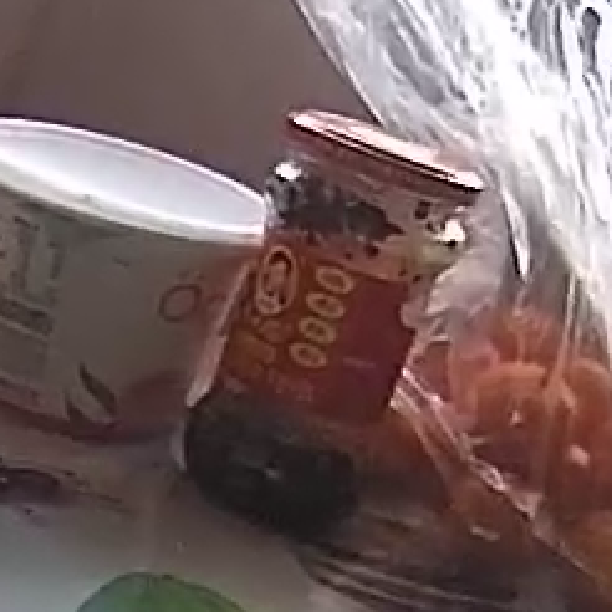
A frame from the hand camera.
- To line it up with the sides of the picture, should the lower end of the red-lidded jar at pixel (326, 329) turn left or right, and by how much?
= Turn it right by 20°
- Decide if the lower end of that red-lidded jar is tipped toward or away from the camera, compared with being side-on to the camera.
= Away from the camera
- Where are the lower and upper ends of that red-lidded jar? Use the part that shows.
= (254, 523) and (396, 136)
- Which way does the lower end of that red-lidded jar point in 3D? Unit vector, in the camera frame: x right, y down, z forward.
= [-0.33, 0.90, 0.28]
